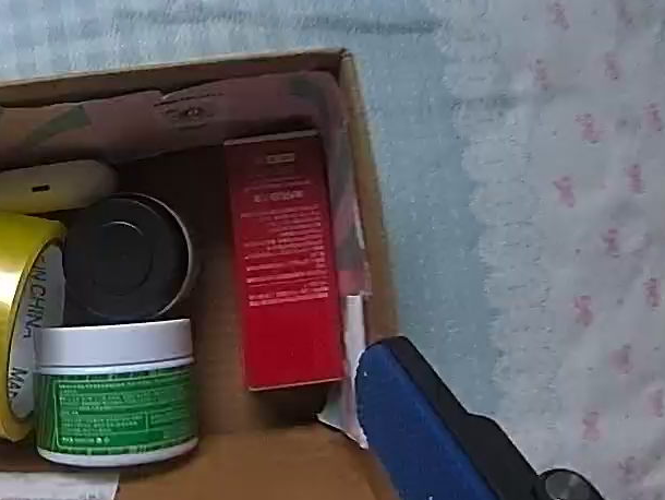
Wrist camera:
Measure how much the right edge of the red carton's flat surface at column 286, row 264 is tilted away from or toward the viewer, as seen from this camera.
5° away from the viewer.
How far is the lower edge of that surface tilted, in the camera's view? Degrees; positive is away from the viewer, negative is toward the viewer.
-1
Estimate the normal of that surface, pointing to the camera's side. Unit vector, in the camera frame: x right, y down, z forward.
[0.16, -0.04, -0.99]
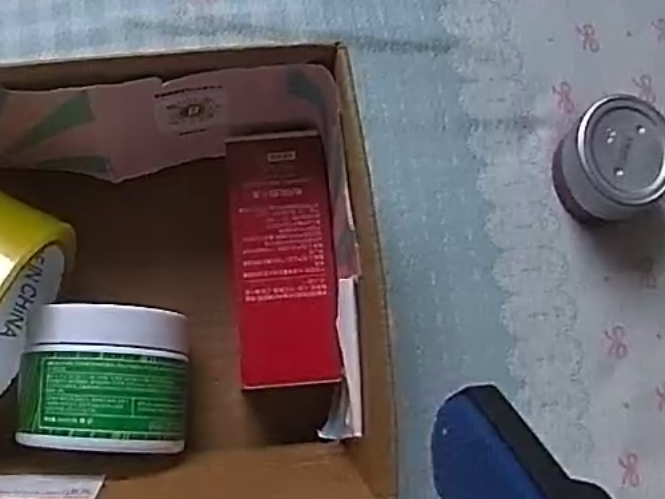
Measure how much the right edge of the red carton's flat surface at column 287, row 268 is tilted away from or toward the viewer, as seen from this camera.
2° away from the viewer.
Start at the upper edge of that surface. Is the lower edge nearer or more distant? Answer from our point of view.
Nearer.
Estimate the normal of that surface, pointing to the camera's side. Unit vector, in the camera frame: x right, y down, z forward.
[0.09, -0.20, -0.98]
